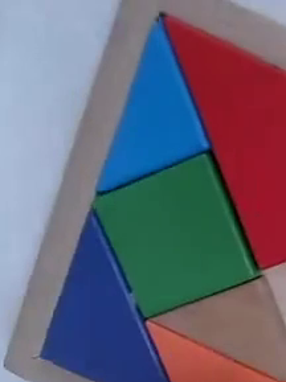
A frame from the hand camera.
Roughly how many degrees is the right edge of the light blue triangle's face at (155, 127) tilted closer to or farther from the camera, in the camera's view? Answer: Closer by 28 degrees.
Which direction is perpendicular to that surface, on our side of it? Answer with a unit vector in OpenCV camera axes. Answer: x=-0.48, y=0.11, z=-0.87
